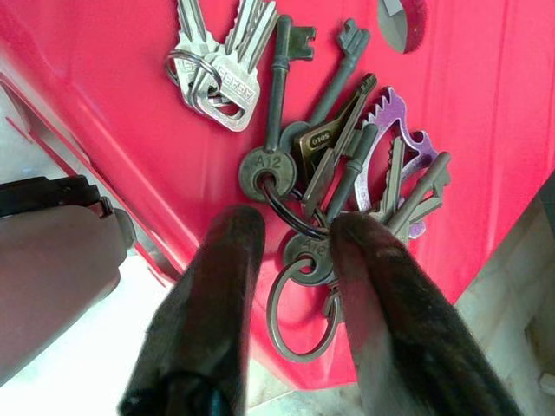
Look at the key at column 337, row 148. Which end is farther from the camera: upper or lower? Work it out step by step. Ends: lower column 303, row 216; upper column 374, row 75
Axis, upper to lower (right, down, forward): x=-0.45, y=0.84, z=-0.31
Result: The upper end
